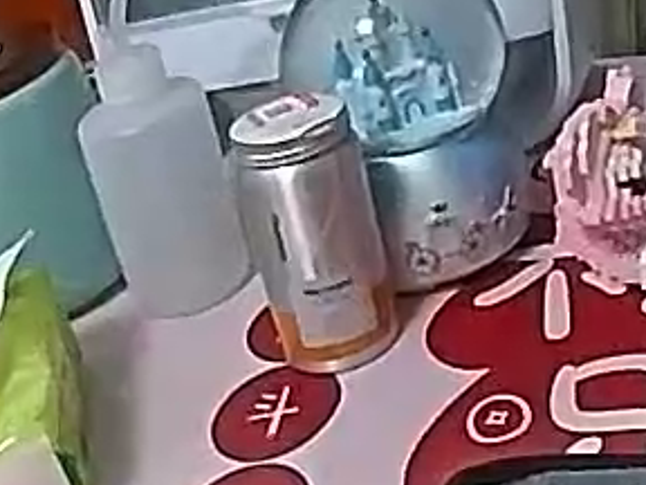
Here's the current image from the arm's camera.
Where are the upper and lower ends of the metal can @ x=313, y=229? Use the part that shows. x=277, y=93 and x=352, y=365
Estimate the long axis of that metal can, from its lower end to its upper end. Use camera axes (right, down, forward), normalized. x=-0.26, y=-0.88, z=-0.39
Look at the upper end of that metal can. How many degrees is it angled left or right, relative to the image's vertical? 15 deg left
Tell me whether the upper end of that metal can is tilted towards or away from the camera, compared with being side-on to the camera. Towards
